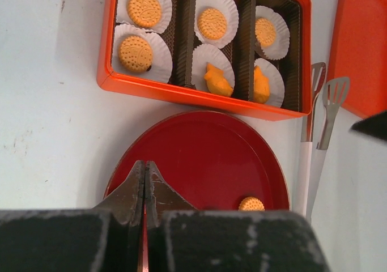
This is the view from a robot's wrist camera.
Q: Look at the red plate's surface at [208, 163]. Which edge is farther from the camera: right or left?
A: right
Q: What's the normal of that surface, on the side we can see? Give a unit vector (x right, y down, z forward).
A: [0.53, -0.07, -0.85]
